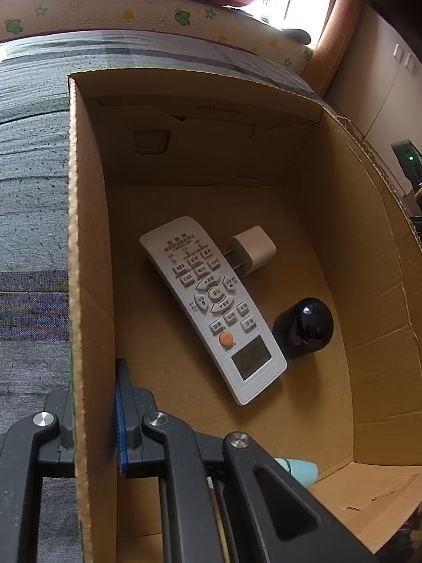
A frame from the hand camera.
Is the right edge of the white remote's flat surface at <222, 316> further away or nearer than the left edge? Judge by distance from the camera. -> further away
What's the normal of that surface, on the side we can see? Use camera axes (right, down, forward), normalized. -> (0.37, -0.33, -0.87)
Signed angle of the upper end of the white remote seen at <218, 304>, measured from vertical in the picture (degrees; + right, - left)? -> -32
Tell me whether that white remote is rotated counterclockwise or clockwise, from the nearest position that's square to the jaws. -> counterclockwise
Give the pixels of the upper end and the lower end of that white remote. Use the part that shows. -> <161, 221> and <267, 391>
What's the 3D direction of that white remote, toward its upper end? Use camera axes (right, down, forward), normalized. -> (-0.57, -0.82, 0.07)
